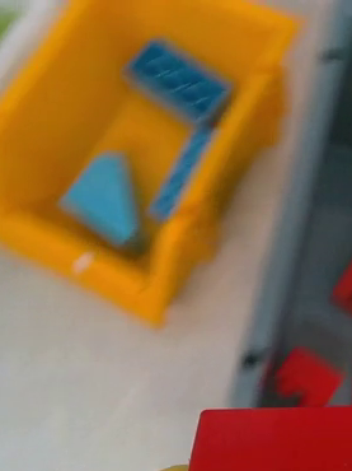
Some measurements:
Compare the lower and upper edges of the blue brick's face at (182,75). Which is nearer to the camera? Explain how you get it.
Normal (right, down, forward): (-0.28, -0.10, -0.95)
Result: Lower.
